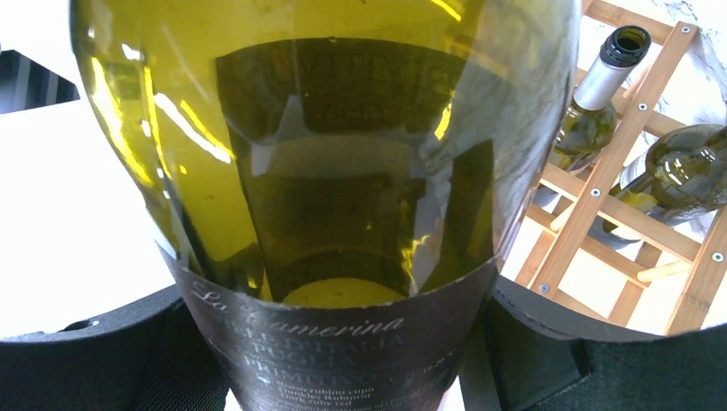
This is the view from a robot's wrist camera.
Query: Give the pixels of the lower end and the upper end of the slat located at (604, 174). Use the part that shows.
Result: (538, 293) and (689, 24)
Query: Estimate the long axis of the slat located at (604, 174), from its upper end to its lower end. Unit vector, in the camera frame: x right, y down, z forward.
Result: [-0.56, 0.81, -0.18]
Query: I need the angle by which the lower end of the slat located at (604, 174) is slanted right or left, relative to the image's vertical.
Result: Left by 29 deg.
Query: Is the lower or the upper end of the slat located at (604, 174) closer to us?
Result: Lower.
